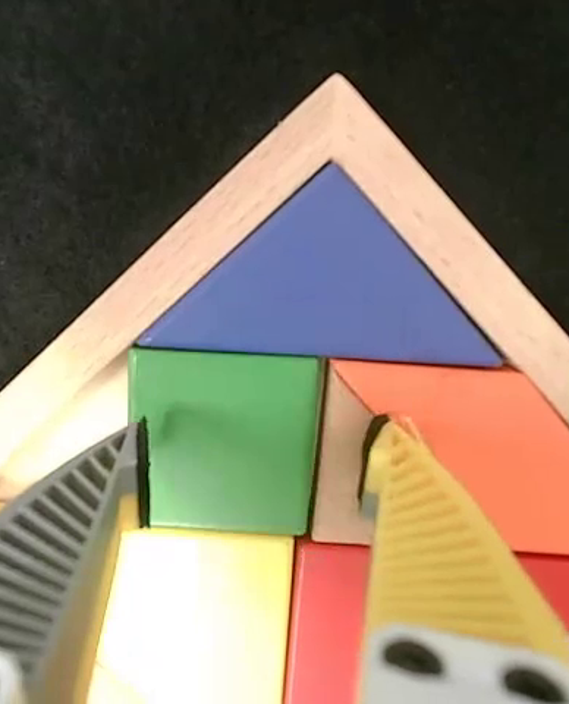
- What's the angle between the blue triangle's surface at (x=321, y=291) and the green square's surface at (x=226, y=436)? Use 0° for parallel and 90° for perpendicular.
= 2 deg.
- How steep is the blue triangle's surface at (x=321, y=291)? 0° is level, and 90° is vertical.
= 0 deg.
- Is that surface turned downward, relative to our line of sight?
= Yes.
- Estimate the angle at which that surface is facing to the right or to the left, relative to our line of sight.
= Right by 7 deg.
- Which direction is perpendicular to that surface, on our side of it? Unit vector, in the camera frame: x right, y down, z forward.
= x=0.07, y=0.24, z=-0.97
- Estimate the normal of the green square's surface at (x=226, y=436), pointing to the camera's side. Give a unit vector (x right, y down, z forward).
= x=0.09, y=0.22, z=-0.97
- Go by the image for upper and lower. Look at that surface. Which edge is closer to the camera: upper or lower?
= Upper.
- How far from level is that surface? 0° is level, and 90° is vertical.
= 2 deg.
